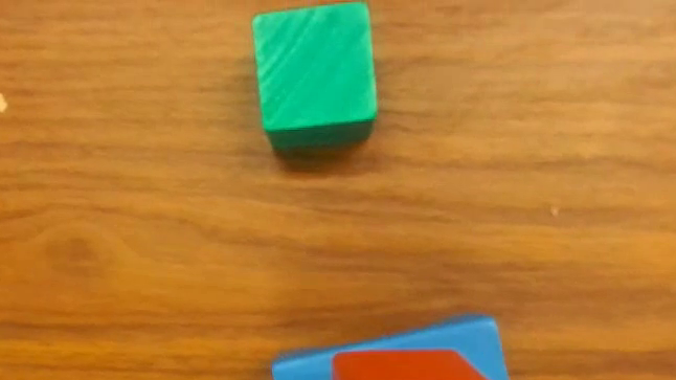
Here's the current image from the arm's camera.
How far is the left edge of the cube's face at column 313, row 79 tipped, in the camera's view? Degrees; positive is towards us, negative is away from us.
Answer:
-4
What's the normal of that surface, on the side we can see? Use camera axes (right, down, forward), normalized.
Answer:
[-0.03, 0.02, -1.00]
